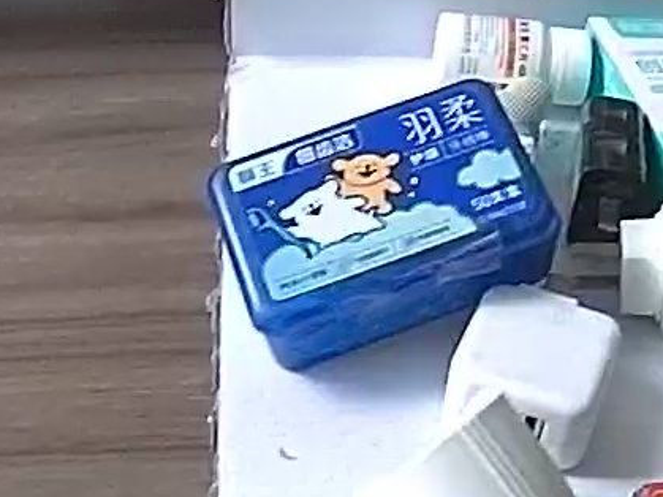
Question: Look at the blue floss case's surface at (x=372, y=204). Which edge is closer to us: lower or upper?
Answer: Lower.

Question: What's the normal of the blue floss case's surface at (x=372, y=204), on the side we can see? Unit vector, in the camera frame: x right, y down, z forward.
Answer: [-0.13, -0.50, -0.86]

